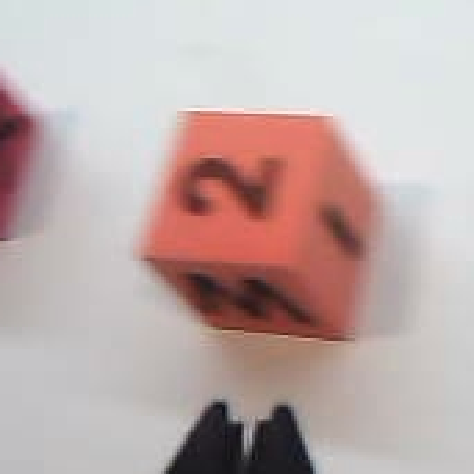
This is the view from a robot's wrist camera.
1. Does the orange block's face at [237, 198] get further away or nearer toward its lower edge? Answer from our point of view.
Nearer
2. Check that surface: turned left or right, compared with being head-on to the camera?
Left
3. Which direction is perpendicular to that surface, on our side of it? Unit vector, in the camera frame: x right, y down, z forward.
x=-0.39, y=-0.50, z=-0.78
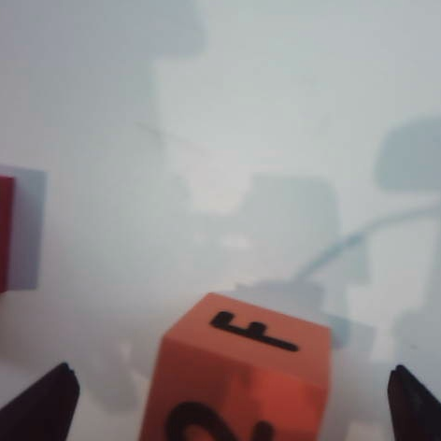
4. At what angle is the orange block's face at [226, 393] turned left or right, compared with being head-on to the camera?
15 degrees left
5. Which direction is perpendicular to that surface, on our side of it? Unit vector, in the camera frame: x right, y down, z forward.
x=-0.26, y=0.05, z=-0.96
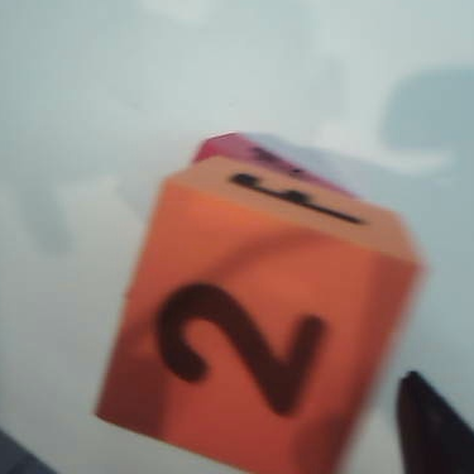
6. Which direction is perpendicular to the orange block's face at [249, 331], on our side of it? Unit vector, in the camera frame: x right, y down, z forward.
x=-0.16, y=0.27, z=-0.95
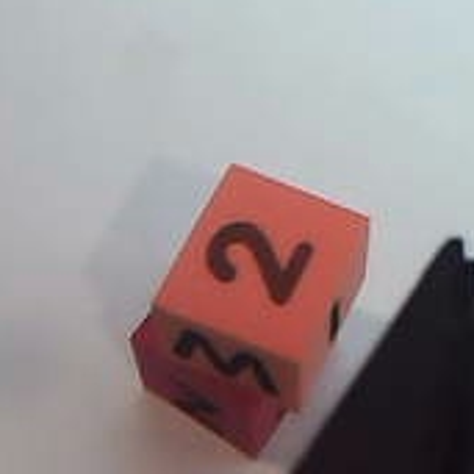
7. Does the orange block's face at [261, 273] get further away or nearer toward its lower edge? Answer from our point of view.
Nearer
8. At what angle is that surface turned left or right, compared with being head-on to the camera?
3 degrees left
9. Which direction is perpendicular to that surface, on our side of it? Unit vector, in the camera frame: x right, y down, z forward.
x=-0.07, y=-0.39, z=-0.92
